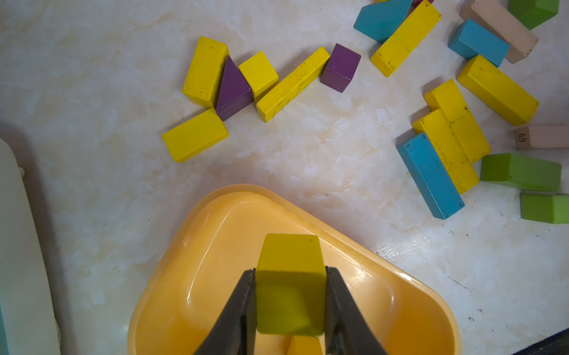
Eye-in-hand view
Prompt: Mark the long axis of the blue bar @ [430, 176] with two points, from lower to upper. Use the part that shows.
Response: [453, 216] and [409, 139]

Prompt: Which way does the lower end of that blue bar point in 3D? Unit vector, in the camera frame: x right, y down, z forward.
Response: [0.50, 0.87, 0.00]

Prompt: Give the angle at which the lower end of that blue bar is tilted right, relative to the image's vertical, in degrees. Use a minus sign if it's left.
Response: 29

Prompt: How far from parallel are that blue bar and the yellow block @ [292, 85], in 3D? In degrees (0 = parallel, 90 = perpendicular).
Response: 78°.

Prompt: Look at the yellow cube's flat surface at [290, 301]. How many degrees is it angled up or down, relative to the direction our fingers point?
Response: Up by 23°.

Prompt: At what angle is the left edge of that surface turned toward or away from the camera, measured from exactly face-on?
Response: Away by 2°.

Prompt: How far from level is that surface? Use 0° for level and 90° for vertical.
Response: 10°.

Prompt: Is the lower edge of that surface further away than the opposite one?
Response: Yes.

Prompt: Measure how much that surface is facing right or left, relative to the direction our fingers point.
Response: Left by 3°.

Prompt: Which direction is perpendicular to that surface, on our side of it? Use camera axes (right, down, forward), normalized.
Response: [-0.06, 0.11, -0.99]

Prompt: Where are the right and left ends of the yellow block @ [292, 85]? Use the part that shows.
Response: [328, 53] and [260, 115]

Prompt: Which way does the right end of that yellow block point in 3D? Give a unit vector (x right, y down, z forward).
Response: [0.74, -0.67, 0.06]

